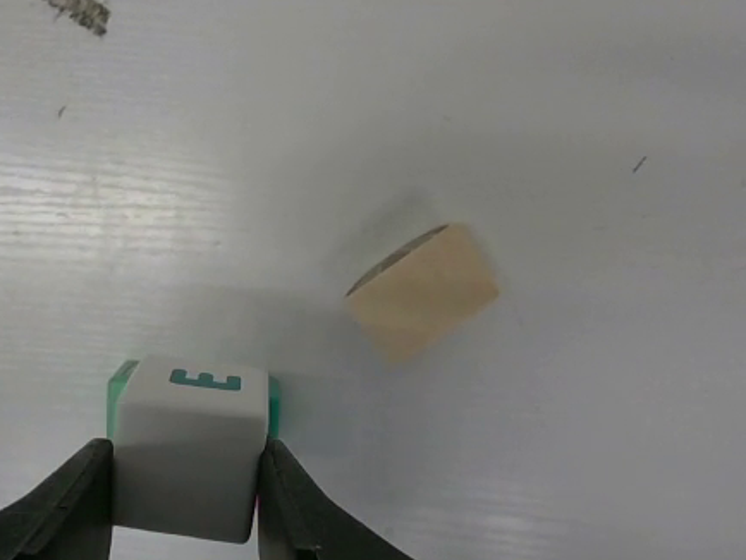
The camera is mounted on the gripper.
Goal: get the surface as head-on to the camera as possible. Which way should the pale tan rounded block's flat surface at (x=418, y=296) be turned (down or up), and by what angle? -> turn it up by 7°
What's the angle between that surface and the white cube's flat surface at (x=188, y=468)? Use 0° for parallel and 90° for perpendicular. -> 6°
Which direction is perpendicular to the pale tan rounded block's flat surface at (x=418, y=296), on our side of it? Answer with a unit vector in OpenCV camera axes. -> x=0.09, y=0.10, z=-0.99
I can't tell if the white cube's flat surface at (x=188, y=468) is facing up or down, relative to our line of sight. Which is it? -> down
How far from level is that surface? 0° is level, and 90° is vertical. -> 4°
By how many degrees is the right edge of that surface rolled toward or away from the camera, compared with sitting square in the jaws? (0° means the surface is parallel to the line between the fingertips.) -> toward the camera by 2°
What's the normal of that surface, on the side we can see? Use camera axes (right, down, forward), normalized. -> x=0.18, y=0.15, z=-0.97
